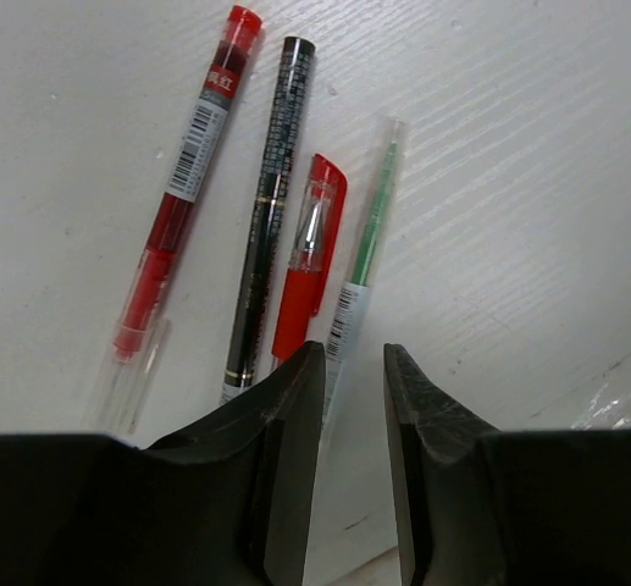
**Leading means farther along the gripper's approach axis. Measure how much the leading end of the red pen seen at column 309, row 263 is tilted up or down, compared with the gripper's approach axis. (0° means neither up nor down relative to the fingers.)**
47° up

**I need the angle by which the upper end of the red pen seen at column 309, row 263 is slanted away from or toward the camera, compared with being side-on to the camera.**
6° toward the camera

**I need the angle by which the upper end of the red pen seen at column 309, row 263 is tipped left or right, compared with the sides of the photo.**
14° right

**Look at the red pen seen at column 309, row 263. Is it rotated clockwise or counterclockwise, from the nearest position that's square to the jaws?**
clockwise

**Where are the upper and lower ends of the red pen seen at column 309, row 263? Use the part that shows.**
column 335, row 159 and column 283, row 367

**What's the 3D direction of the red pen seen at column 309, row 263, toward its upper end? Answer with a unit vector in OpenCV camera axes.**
(0.25, -0.96, -0.15)

